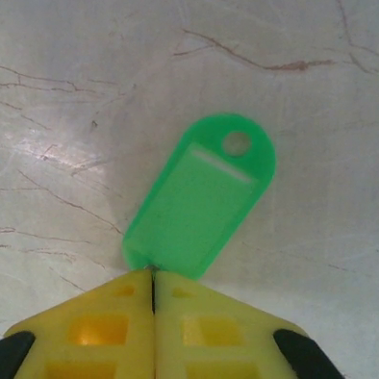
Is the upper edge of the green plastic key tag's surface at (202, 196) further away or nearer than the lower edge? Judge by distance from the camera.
Nearer
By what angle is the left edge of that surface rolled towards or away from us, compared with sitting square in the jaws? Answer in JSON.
{"direction": "away", "degrees": 7}
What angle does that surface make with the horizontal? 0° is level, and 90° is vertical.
2 deg
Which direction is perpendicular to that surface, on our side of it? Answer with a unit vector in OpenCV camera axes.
[-0.03, 0.44, -0.90]
